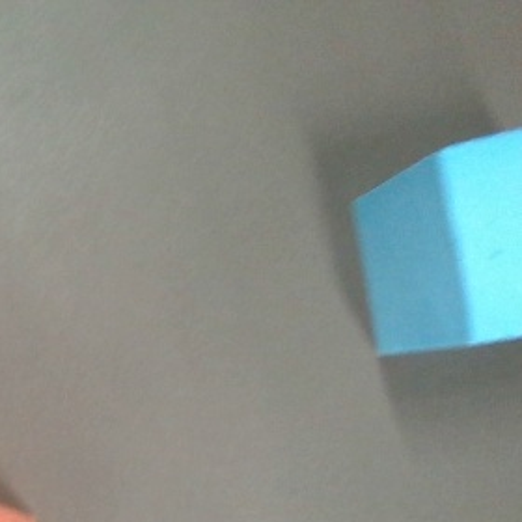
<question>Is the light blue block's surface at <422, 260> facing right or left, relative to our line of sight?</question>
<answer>left</answer>
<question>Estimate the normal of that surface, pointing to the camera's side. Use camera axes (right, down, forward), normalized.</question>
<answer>x=-0.93, y=0.16, z=-0.33</answer>
